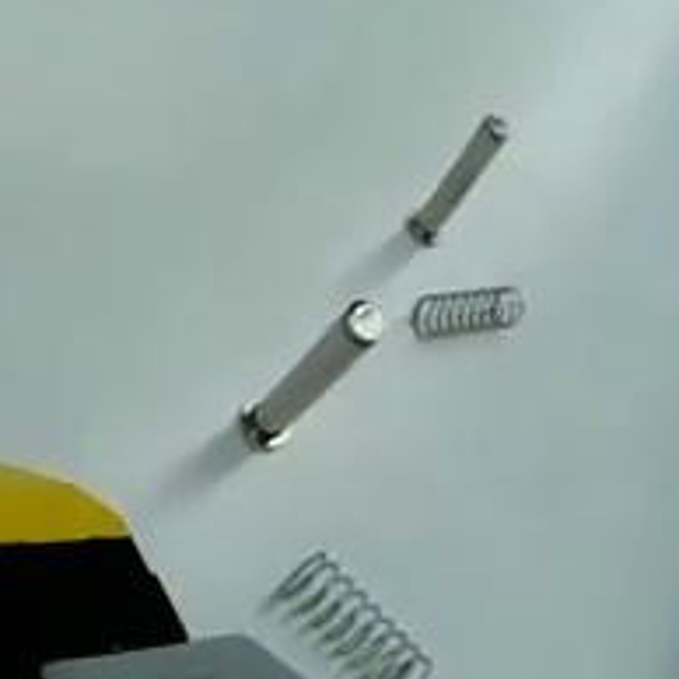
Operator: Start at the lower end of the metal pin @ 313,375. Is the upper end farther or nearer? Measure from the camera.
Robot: nearer
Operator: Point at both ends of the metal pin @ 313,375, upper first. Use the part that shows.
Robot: 375,308 and 249,438
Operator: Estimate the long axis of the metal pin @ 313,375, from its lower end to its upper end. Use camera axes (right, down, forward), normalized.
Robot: x=0.49, y=-0.51, z=-0.71
